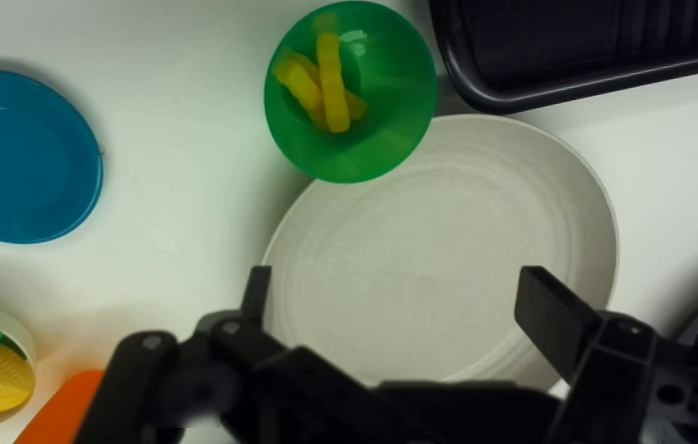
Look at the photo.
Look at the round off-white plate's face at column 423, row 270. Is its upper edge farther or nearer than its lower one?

nearer

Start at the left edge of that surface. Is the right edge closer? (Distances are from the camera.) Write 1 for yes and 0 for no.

0

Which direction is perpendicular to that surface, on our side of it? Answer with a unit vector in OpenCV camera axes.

(0.22, 0.36, -0.91)

